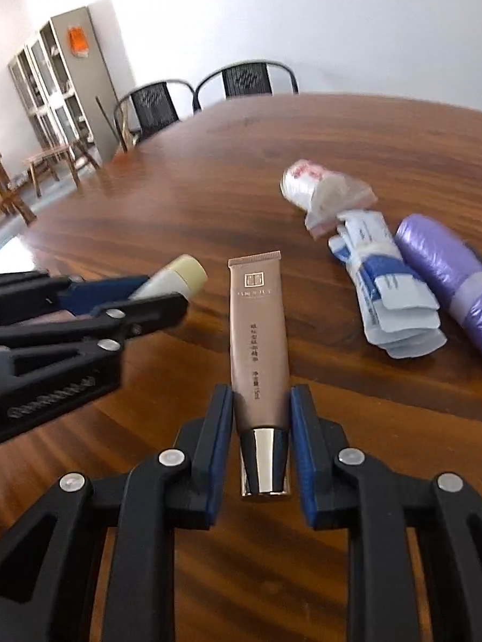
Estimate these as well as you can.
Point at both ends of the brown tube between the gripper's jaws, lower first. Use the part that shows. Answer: x=266, y=497 and x=253, y=252
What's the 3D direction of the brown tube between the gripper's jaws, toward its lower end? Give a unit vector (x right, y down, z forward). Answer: (0.01, 0.79, -0.61)
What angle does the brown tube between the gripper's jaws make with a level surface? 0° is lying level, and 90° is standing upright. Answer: 3 degrees.
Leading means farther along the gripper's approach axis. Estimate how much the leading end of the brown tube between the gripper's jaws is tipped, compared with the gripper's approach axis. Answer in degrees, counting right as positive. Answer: -3
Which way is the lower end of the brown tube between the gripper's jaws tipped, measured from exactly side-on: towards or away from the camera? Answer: Towards.
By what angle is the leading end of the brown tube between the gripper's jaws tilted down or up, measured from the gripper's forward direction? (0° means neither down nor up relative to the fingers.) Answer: Up by 36 degrees.
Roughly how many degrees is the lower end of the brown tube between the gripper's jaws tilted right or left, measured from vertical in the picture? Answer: Right by 3 degrees.
